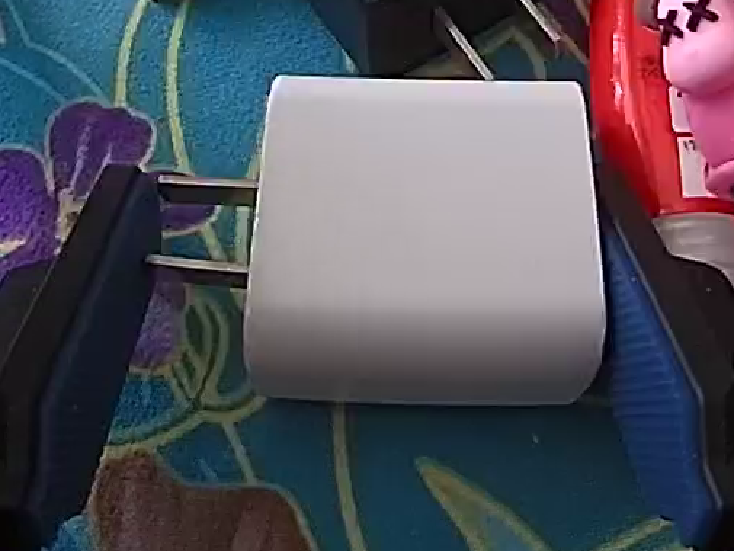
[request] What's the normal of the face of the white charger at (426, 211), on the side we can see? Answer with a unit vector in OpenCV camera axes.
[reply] x=-0.04, y=-0.36, z=-0.93
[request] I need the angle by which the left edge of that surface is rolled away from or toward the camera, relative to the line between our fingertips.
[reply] Away by 3 degrees.
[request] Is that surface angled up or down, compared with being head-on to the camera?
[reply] Up.
